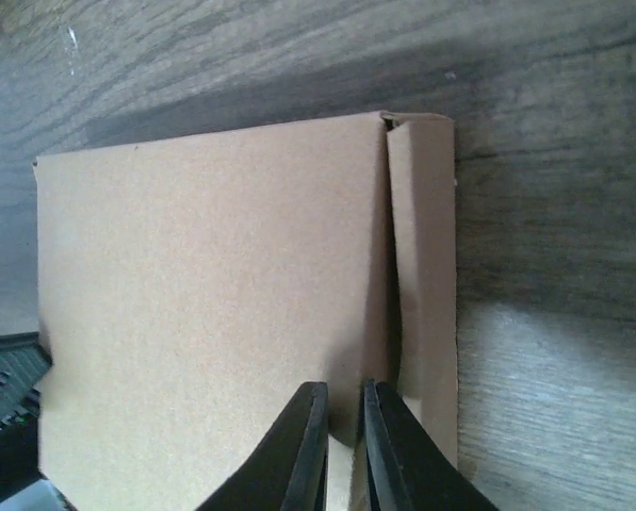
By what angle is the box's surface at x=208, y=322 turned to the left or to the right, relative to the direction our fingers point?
37° to the left

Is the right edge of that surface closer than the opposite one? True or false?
True

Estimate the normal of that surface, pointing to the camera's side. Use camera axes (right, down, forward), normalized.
x=-0.63, y=0.03, z=-0.78

